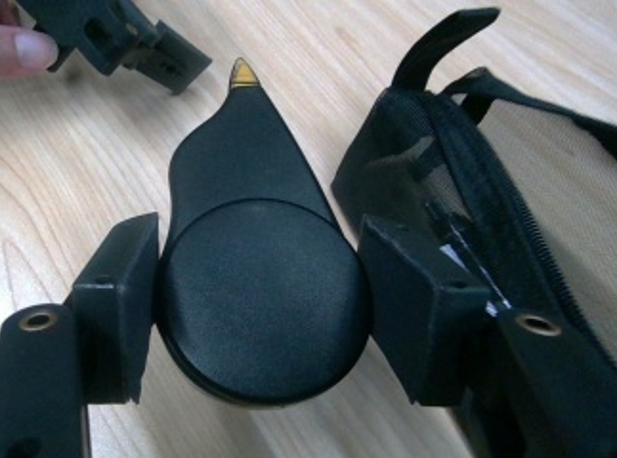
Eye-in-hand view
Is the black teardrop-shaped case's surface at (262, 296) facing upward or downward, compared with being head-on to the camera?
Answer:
upward
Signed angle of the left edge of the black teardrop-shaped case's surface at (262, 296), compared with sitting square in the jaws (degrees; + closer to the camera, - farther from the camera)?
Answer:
0
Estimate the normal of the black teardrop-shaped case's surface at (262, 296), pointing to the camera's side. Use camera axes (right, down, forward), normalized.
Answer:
x=0.20, y=-0.42, z=-0.88
